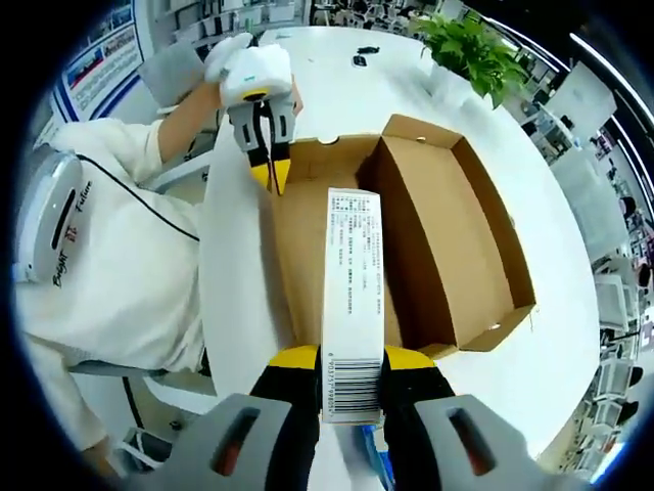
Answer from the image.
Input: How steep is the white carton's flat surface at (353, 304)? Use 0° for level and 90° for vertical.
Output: 5°.
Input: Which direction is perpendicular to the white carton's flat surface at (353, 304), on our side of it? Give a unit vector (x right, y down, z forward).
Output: x=0.00, y=-0.31, z=-0.95
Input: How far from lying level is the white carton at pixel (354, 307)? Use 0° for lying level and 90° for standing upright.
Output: 3°.
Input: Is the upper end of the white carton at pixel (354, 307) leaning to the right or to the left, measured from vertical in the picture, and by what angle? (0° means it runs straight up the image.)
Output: Right by 1°.
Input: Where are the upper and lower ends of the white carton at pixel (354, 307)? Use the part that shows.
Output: (354, 188) and (351, 423)
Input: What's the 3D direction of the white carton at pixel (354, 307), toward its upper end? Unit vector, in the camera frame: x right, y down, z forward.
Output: x=0.04, y=-0.95, z=0.31
